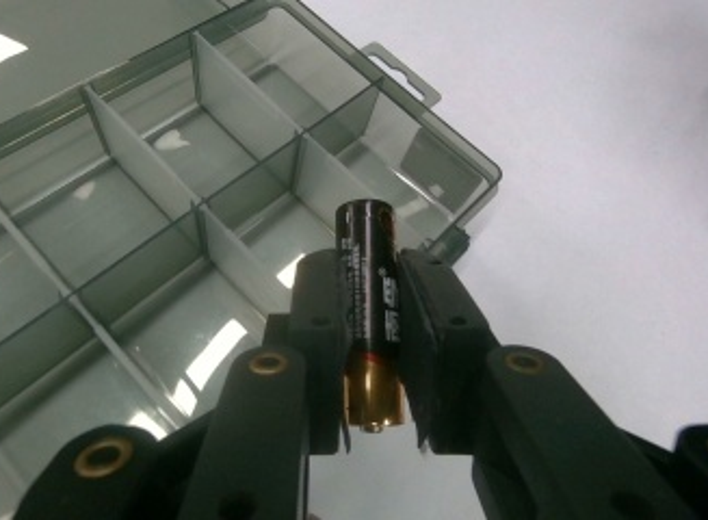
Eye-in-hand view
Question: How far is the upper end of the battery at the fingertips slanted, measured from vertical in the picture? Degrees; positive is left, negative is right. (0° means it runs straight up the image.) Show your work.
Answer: Ends: upper (364, 200); lower (376, 432)
Result: 3

